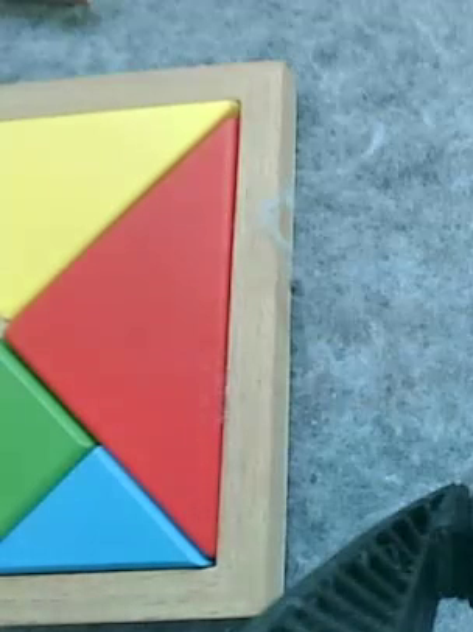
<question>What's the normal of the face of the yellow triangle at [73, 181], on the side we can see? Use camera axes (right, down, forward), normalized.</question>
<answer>[-0.40, -0.31, -0.86]</answer>
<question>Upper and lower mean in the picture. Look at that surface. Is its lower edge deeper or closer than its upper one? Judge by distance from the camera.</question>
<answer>Closer</answer>
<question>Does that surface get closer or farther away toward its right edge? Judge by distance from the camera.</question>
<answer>Closer</answer>
